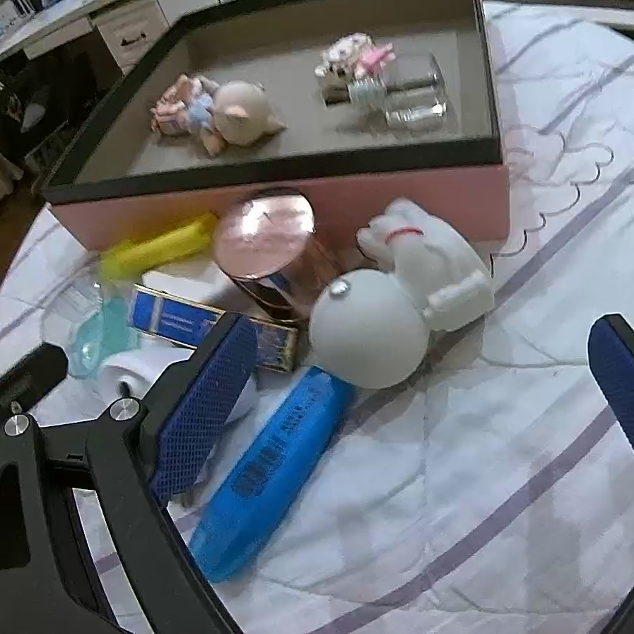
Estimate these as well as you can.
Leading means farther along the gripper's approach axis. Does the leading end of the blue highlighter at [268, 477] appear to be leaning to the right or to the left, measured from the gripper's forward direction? To the right.
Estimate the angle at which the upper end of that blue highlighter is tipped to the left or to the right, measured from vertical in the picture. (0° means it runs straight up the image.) To the right by 34°.
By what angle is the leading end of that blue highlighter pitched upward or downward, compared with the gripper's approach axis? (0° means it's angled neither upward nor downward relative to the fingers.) Upward by 33°.
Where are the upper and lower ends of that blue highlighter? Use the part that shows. [336, 375] and [201, 576]
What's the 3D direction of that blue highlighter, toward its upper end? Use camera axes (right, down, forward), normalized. x=0.56, y=-0.78, z=0.29
